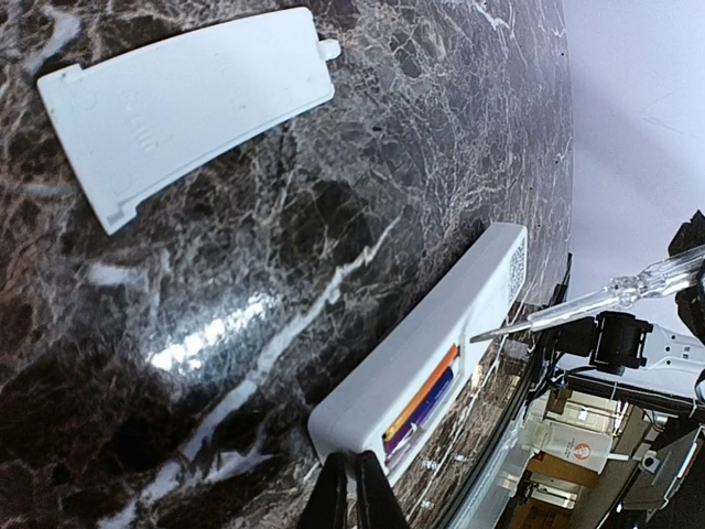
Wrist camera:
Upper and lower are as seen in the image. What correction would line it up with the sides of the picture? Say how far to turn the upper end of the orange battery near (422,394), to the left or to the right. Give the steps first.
Ends: upper (457,346); lower (384,440)
Result: Turn it left by 38 degrees.
